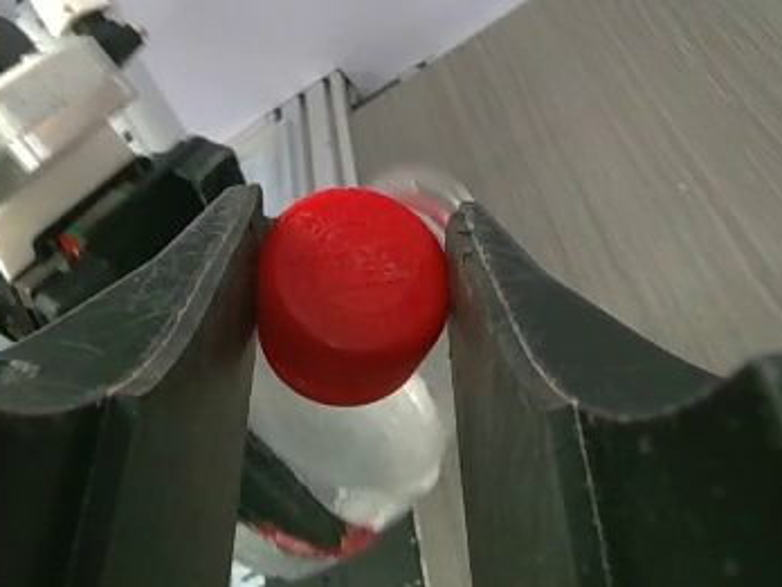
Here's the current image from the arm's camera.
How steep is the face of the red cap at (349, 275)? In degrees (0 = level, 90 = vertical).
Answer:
45 deg
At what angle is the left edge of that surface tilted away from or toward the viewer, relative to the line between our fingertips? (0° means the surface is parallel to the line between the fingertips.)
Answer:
6 deg toward
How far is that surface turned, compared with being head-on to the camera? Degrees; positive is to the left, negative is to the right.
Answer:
-5
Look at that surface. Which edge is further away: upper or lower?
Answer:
upper
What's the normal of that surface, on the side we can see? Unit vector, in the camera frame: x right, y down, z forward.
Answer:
(0.13, -0.33, -0.94)
